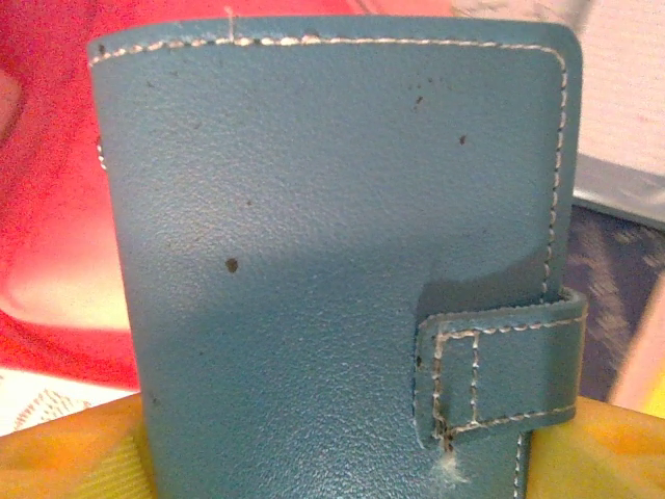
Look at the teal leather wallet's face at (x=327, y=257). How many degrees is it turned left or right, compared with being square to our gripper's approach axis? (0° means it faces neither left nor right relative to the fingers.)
Right by 4 deg
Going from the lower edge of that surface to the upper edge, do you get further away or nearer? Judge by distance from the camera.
Nearer
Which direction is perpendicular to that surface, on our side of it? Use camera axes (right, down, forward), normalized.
[0.06, 0.17, -0.98]
